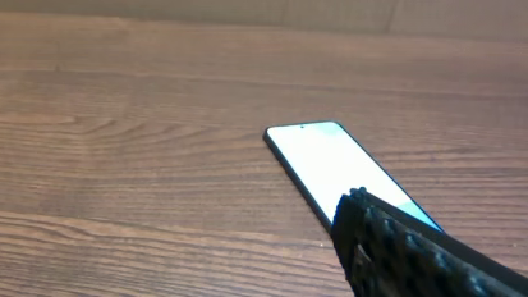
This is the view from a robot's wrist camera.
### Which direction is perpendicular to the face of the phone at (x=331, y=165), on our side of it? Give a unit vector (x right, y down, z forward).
(0.19, -0.75, -0.64)

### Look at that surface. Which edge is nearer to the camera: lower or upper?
lower

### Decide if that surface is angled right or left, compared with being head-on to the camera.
right

